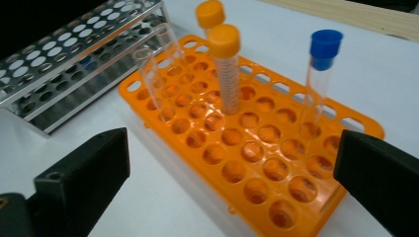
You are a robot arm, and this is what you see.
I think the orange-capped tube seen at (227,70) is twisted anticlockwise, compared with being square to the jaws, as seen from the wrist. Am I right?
yes
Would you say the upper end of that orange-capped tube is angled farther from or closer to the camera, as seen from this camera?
closer to the camera
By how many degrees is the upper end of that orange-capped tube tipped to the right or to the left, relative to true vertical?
2 degrees to the right
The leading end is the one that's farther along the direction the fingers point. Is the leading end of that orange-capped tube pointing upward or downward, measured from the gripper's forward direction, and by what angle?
48 degrees downward
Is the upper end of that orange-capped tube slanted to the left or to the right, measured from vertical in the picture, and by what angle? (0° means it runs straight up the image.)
6 degrees to the left
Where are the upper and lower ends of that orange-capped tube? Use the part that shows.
(222,24) and (232,114)
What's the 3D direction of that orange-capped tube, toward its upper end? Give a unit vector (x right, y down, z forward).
x=-0.15, y=-0.49, z=-0.86
